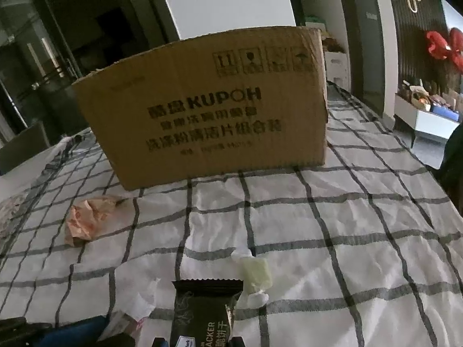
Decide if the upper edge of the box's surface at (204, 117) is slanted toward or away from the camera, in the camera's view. Toward
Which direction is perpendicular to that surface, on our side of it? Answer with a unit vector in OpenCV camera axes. x=-0.01, y=0.57, z=-0.82
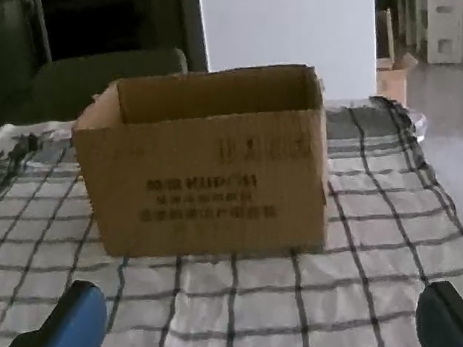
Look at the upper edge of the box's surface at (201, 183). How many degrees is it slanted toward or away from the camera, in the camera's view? Toward by 32°
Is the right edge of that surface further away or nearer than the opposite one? Nearer
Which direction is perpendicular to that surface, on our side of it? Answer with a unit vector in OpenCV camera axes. x=-0.09, y=0.50, z=-0.86
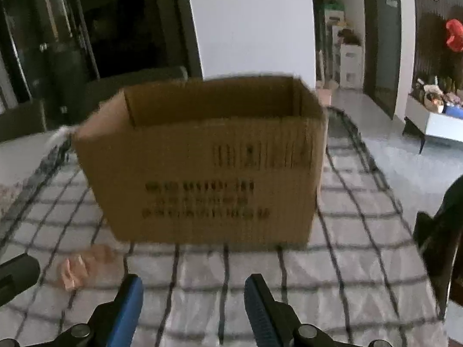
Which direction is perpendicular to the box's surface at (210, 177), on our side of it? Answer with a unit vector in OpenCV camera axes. x=-0.07, y=0.59, z=-0.81
